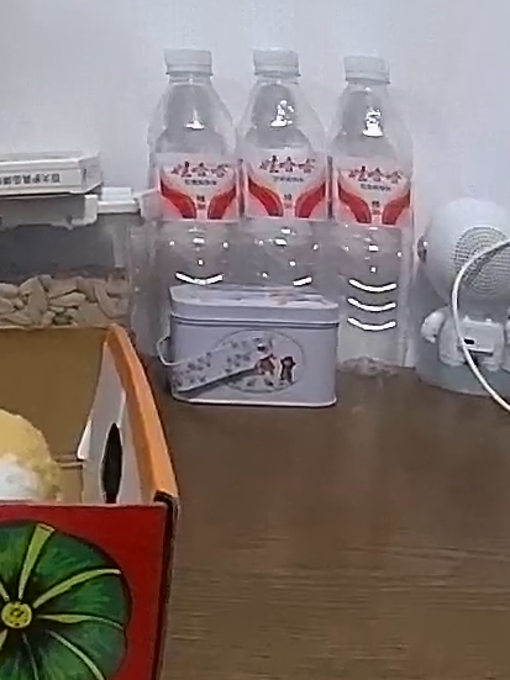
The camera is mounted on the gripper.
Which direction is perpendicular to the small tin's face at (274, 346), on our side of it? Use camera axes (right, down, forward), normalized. (0.15, 0.16, -0.98)
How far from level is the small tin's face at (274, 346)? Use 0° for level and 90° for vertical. 87 degrees
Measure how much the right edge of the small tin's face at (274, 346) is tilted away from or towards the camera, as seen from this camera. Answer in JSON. {"direction": "away", "degrees": 10}
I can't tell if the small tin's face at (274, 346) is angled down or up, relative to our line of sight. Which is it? down
